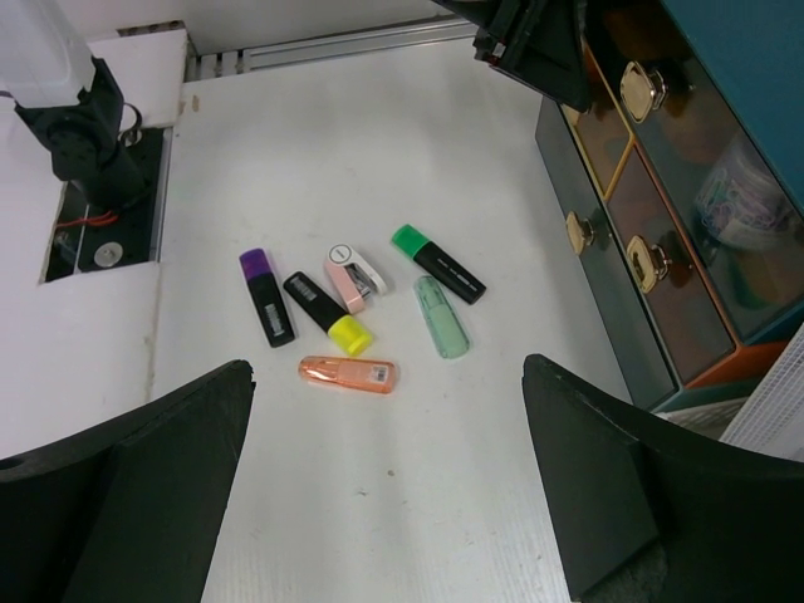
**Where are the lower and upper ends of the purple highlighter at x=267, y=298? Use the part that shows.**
x=284, y=344 and x=249, y=250

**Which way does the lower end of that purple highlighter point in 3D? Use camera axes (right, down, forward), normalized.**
[0.42, 0.81, -0.42]

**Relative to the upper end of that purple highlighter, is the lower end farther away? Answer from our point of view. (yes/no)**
no

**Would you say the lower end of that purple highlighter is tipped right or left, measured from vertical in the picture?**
right

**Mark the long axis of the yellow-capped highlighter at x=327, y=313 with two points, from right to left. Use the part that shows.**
x=364, y=350 and x=290, y=276

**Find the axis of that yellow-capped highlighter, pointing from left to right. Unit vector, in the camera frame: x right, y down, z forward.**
[0.68, 0.60, -0.41]

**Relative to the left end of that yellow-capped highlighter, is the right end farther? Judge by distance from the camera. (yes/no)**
no

